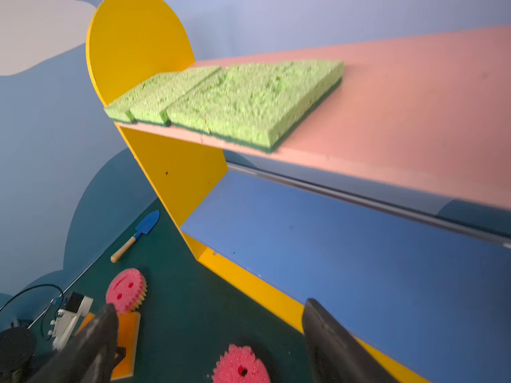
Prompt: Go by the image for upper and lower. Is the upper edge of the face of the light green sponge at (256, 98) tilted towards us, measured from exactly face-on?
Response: no

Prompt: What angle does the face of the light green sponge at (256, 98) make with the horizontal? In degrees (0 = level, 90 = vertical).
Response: 0 deg

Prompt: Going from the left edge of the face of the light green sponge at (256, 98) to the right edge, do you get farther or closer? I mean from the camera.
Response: closer

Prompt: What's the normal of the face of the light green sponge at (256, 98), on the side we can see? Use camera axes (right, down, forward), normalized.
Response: x=-0.18, y=-0.70, z=-0.70

